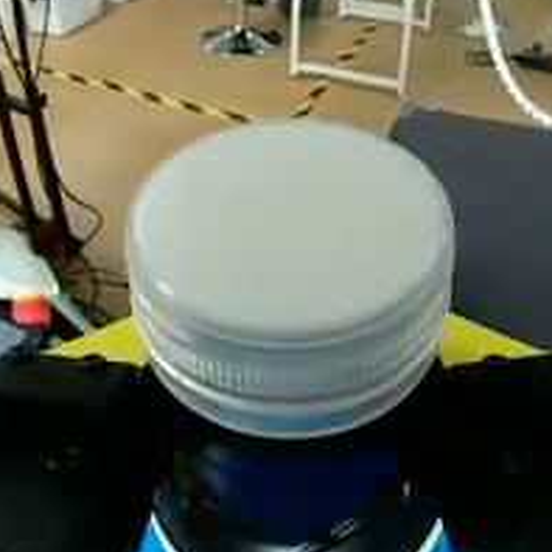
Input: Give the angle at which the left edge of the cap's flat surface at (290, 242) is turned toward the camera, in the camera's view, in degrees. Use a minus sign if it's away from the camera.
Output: -2
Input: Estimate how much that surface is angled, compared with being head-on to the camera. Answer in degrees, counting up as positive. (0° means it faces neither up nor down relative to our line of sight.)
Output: 36
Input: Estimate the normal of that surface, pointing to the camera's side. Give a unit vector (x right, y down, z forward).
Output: x=-0.05, y=-0.54, z=-0.84
